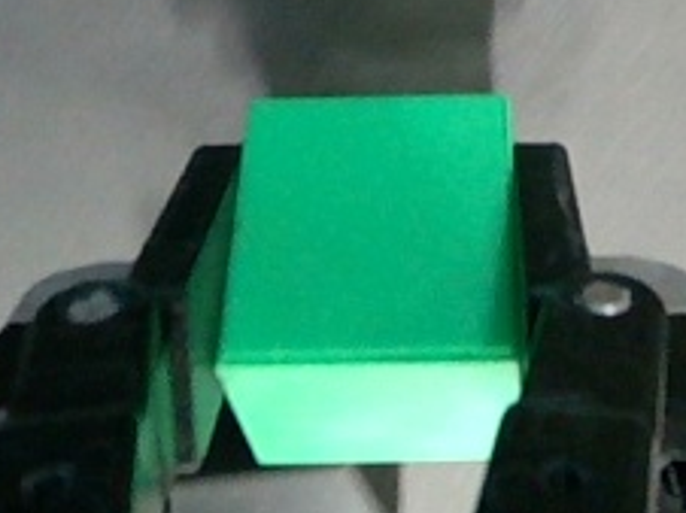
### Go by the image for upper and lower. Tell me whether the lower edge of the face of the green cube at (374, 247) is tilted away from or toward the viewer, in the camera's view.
toward

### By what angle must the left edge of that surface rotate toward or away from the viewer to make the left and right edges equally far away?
turn it toward the viewer by 6°

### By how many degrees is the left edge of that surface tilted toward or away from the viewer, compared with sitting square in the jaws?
away by 1°

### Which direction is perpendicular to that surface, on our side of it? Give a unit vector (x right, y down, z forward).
(-0.11, -0.47, -0.88)

